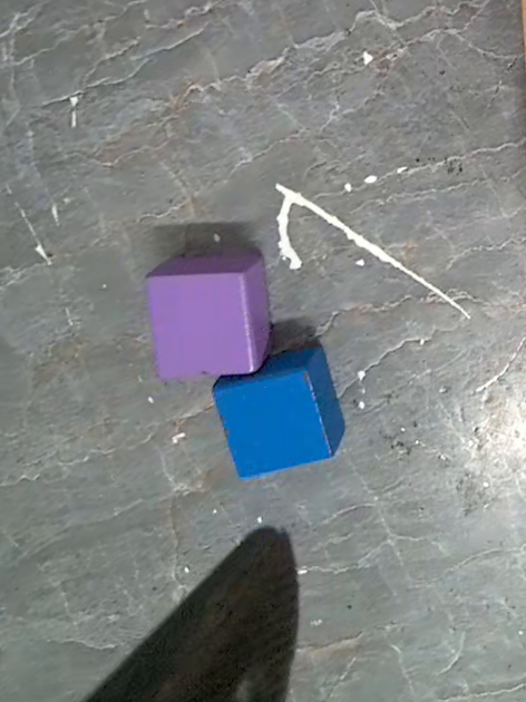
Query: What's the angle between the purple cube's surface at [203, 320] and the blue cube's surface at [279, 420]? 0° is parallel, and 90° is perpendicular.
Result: 0°
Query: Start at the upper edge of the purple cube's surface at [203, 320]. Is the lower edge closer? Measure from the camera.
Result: no
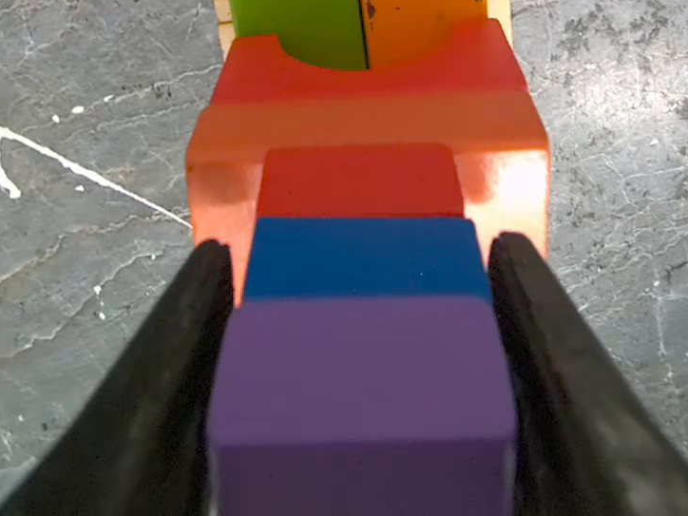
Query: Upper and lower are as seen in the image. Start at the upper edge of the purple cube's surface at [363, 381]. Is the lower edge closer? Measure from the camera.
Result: yes
